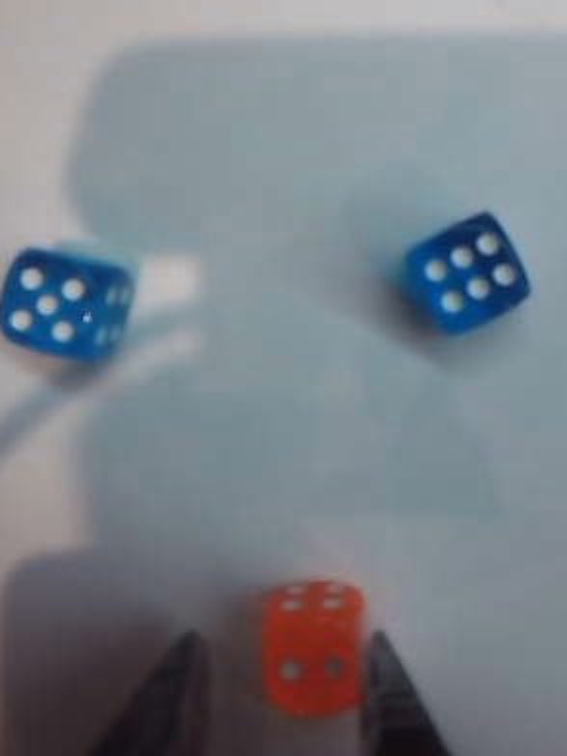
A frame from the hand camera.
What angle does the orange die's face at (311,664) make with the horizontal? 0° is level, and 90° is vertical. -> 4 degrees
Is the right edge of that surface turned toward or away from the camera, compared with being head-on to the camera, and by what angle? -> 7 degrees toward
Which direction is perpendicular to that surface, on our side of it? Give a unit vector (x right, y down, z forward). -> [-0.14, 0.06, -0.99]
